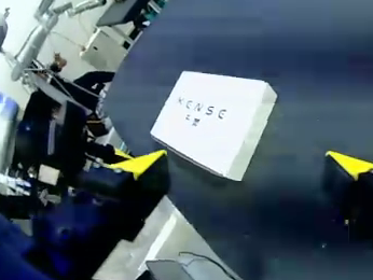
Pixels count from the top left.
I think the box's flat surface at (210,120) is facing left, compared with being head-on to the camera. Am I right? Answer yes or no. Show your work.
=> Normal (right, down, forward): [-0.67, -0.32, -0.67]
Result: yes
